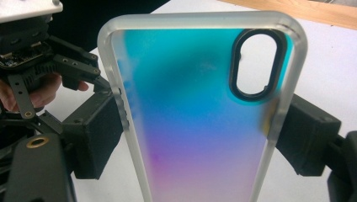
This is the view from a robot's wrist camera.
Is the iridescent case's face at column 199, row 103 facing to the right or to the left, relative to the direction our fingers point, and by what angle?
7° to the left
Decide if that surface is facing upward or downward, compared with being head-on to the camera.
Downward
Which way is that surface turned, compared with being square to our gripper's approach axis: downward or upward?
Downward
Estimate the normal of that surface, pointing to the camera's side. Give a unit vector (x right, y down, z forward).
x=-0.11, y=0.52, z=-0.85
